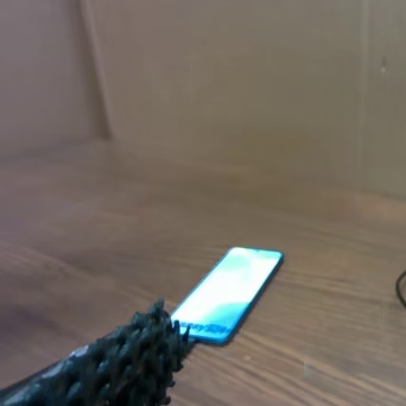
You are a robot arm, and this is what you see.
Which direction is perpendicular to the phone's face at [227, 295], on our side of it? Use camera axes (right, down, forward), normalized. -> x=-0.17, y=-0.90, z=-0.41
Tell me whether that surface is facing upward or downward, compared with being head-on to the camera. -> Upward.
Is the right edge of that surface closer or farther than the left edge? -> Closer.
